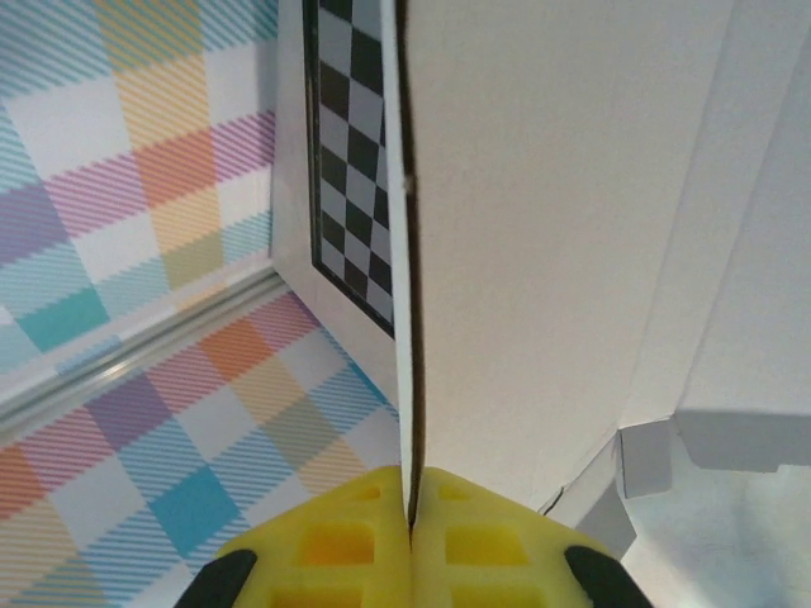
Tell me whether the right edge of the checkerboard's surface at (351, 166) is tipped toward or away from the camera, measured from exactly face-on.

Toward

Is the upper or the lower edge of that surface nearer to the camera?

Upper

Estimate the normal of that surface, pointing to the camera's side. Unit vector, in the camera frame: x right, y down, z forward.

x=-0.71, y=0.48, z=-0.52

